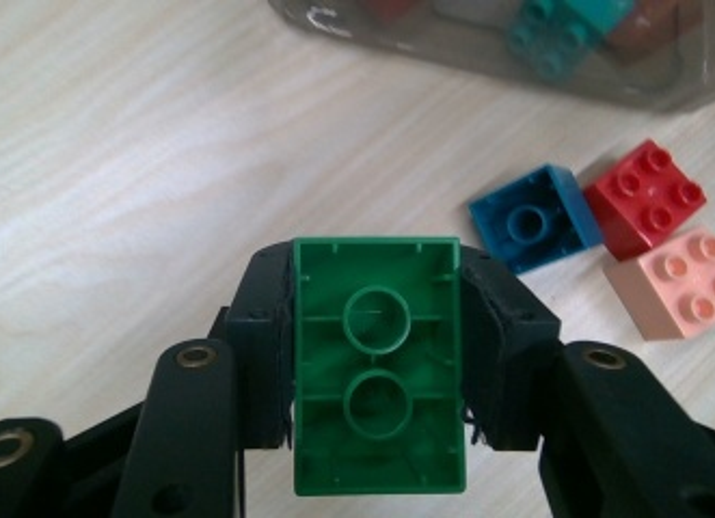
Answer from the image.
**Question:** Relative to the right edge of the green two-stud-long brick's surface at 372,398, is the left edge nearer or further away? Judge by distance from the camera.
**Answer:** nearer

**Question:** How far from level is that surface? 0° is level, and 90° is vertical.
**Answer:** 1 degree

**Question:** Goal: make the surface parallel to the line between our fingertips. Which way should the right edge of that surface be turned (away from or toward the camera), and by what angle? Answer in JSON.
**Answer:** {"turn": "toward", "degrees": 5}

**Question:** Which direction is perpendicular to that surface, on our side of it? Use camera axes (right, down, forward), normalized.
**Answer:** (0.14, -0.19, -0.97)

